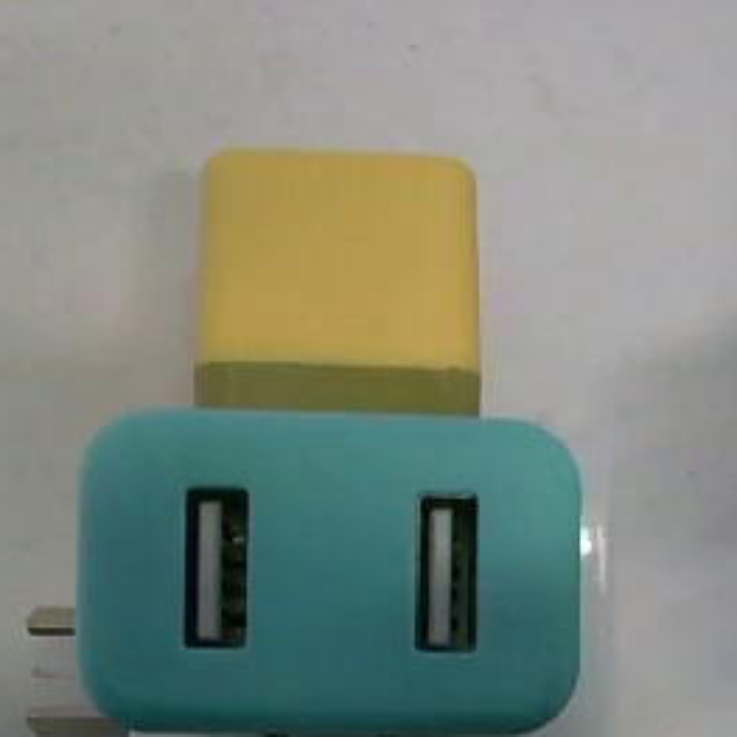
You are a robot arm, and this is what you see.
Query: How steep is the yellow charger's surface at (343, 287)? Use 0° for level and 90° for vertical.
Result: 29°
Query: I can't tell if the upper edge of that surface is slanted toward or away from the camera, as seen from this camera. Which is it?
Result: away
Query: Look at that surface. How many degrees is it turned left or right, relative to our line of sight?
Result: left by 1°
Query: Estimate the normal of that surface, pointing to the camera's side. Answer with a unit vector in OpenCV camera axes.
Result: [0.01, -0.33, -0.95]
